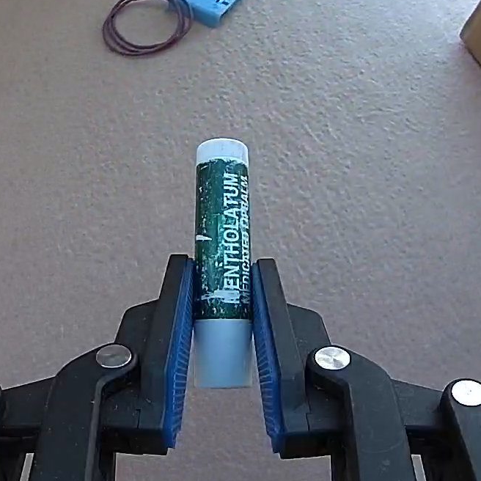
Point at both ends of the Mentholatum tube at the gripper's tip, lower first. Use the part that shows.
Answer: (223, 389) and (221, 138)
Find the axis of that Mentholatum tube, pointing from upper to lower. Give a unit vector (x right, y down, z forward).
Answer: [0.02, 0.96, -0.29]
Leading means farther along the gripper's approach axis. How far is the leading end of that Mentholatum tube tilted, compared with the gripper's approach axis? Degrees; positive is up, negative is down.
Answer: 46
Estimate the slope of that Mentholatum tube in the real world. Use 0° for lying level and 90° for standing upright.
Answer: 4°
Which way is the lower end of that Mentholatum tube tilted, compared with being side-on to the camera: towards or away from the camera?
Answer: towards the camera
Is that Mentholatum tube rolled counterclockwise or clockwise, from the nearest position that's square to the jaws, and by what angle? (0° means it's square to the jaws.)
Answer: 0°
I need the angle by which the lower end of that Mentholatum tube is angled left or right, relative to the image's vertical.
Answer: 0°
